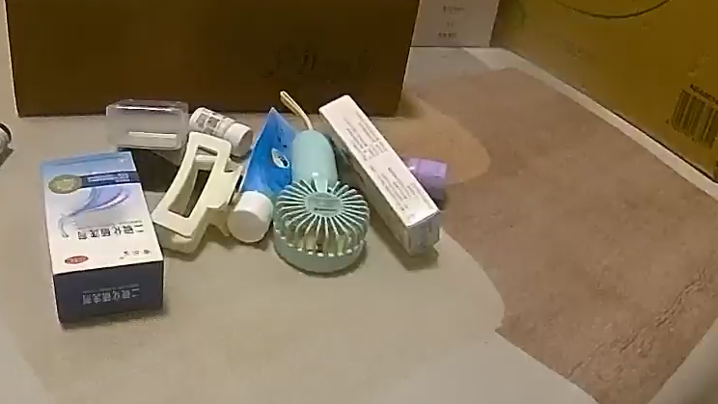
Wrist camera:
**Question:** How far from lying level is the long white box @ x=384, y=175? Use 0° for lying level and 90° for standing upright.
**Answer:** 12 degrees

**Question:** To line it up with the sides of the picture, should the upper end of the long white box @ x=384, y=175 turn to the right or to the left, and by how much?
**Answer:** turn it to the right by 33 degrees

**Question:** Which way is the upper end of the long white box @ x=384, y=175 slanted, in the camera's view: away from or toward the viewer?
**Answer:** away from the viewer

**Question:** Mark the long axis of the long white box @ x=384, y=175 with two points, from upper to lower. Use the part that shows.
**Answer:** x=332, y=98 and x=434, y=253

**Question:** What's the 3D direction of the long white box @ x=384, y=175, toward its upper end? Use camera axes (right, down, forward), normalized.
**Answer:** [-0.45, -0.74, 0.49]

